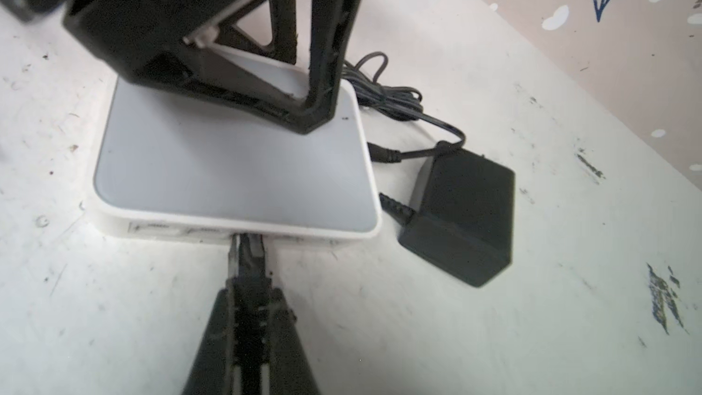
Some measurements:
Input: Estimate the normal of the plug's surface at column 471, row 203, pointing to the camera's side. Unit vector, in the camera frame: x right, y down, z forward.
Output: (0.46, -0.38, -0.80)
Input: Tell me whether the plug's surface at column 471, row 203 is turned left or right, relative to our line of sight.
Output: Right.
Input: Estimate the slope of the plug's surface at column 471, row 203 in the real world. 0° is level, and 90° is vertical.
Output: 9°.
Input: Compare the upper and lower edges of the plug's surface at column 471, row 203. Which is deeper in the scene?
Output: Upper.
